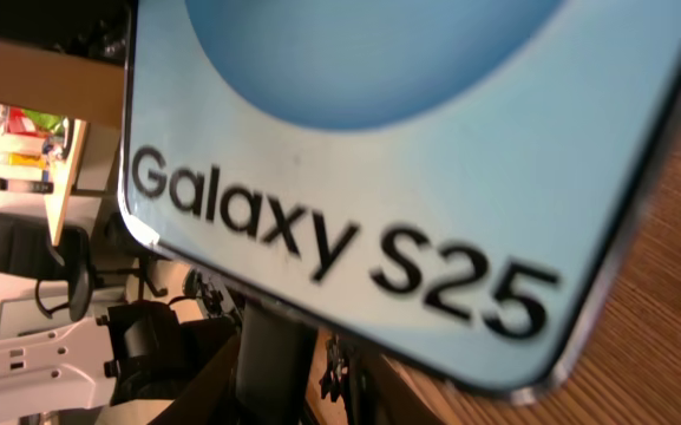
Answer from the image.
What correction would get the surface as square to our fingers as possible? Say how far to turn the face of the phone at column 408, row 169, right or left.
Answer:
turn it right by 29°
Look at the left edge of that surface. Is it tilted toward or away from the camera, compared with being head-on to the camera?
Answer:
away
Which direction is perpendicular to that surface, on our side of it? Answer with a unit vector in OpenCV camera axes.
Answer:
x=-0.38, y=0.13, z=-0.91
